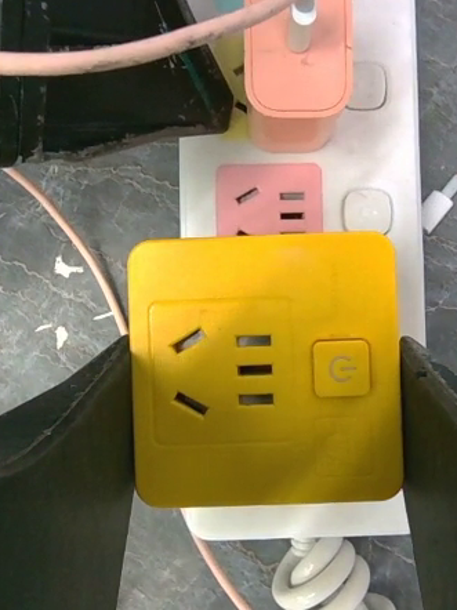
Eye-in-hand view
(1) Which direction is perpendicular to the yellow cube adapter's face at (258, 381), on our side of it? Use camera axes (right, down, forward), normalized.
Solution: x=-0.05, y=0.01, z=-1.00
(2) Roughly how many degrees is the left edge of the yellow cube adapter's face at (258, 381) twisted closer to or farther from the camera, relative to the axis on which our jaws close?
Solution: closer to the camera by 2°
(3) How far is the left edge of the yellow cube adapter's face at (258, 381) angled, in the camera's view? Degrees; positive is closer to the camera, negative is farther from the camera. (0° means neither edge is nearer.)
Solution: 0
